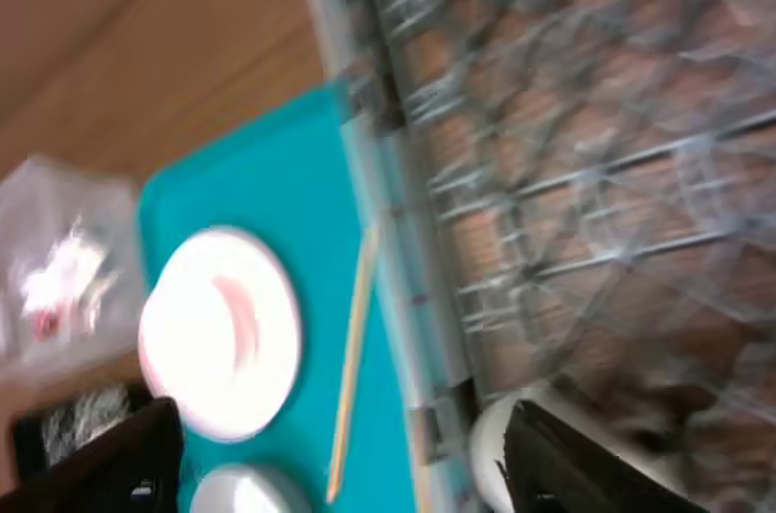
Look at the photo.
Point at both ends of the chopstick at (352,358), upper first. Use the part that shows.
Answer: (370,227) and (331,504)
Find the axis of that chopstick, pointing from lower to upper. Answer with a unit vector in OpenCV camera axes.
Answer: [0.14, -0.99, -0.06]
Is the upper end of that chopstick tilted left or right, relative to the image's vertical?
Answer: right
